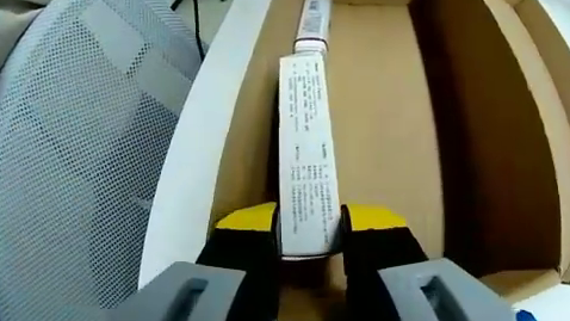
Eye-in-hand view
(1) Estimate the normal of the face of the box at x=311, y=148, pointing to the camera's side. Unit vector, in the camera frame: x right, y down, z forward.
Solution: [-0.17, -0.31, -0.94]
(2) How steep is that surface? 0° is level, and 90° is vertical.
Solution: 3°
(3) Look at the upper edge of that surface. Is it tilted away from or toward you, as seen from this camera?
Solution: away from me
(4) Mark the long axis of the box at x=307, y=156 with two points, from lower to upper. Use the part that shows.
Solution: x=316, y=257 and x=299, y=54
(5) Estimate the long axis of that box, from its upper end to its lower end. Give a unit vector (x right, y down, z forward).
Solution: [0.04, 0.95, -0.32]
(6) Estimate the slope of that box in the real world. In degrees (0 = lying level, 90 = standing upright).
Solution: 3°
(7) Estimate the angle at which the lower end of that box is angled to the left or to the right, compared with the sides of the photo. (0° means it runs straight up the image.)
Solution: to the right by 5°
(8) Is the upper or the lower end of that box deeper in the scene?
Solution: the upper end
